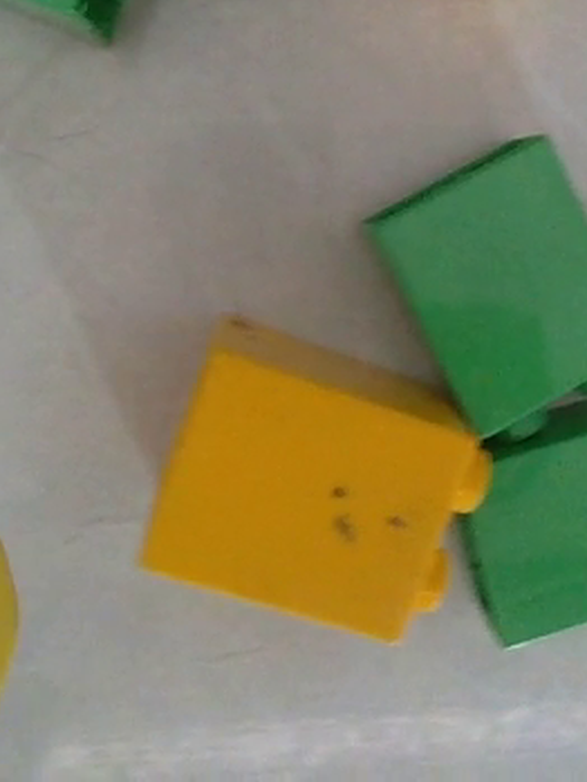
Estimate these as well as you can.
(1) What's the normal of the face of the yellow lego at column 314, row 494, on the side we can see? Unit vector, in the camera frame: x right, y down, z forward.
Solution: x=0.06, y=0.23, z=-0.97
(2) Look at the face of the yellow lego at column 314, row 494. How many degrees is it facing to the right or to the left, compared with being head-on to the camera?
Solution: right by 5 degrees
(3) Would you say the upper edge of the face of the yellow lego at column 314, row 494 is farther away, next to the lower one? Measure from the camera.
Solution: no
